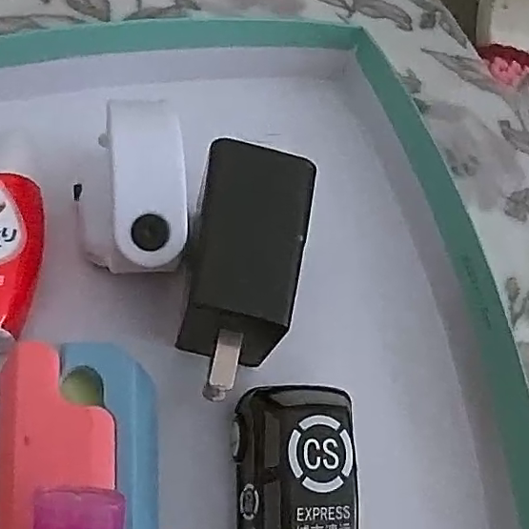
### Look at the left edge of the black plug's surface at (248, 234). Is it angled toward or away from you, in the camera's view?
toward me

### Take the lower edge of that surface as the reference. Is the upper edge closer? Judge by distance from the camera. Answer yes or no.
no

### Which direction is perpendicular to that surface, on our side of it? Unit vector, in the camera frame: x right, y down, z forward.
x=0.26, y=-0.37, z=-0.89

